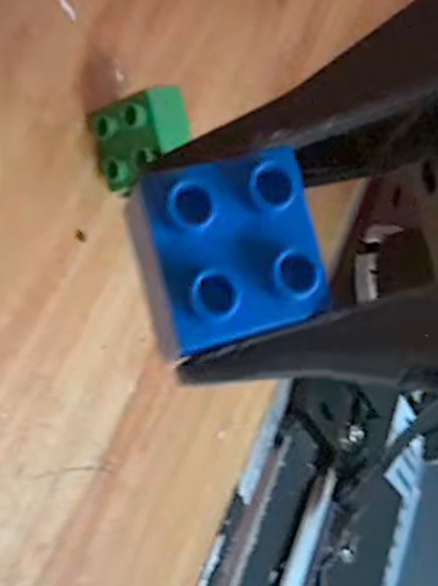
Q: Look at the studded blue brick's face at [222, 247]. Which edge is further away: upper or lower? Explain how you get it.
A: Normal (right, down, forward): x=0.17, y=-0.12, z=-0.98
Result: Upper
